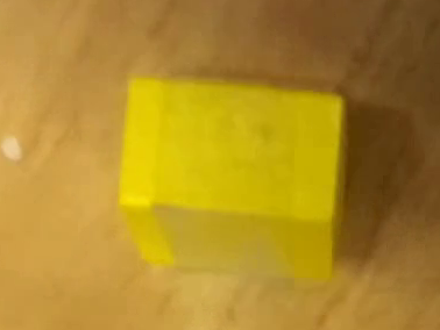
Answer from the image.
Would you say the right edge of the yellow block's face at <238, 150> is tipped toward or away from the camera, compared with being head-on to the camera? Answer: toward
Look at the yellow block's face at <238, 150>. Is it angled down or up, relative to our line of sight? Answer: up
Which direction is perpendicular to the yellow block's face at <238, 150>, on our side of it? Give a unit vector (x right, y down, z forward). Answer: [-0.15, -0.30, -0.94]
